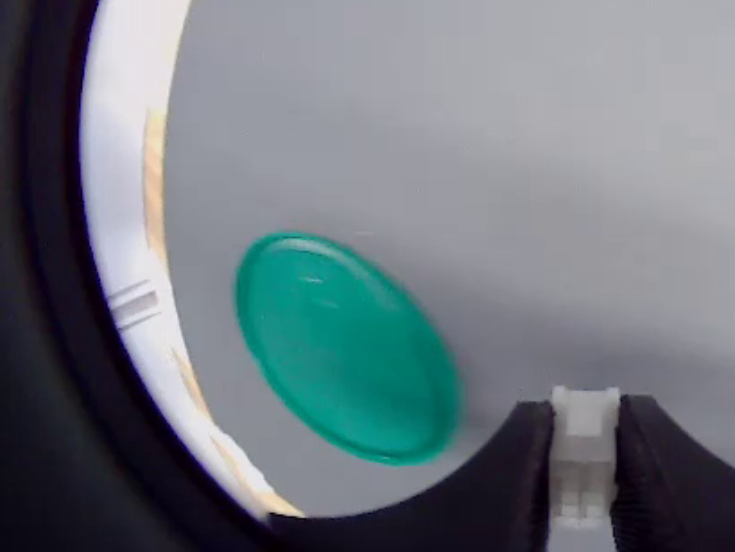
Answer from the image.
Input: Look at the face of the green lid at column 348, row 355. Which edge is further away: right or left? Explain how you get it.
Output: Normal (right, down, forward): [-0.45, 0.27, -0.85]
Result: the left edge
